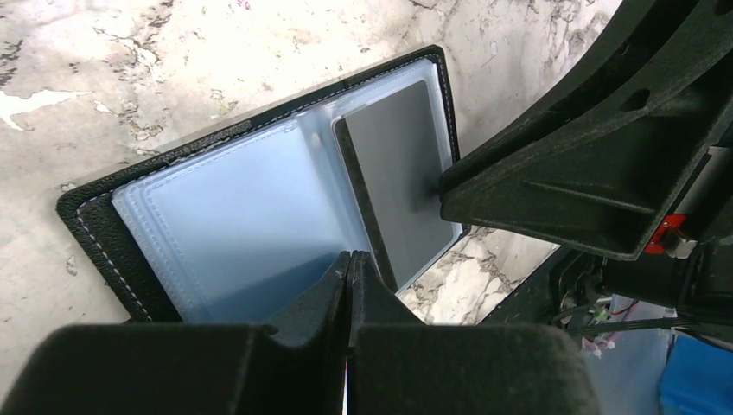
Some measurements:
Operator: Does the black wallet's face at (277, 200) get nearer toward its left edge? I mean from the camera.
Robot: yes
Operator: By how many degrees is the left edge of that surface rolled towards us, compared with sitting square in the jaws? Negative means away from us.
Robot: 39
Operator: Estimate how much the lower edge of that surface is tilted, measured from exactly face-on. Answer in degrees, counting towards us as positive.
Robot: -5
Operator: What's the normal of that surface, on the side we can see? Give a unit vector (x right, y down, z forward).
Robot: x=0.63, y=0.10, z=-0.77
